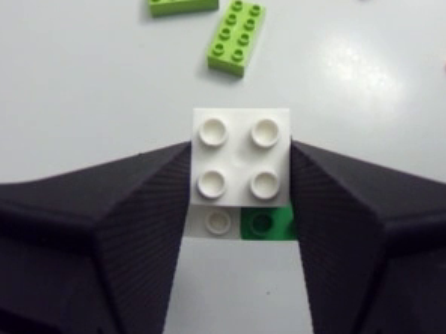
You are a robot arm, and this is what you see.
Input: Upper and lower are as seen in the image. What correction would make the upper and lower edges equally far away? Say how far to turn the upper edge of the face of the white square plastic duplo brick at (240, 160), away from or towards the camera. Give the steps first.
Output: Normal (right, down, forward): x=-0.06, y=0.07, z=-1.00
Result: turn it 3 degrees away from the camera
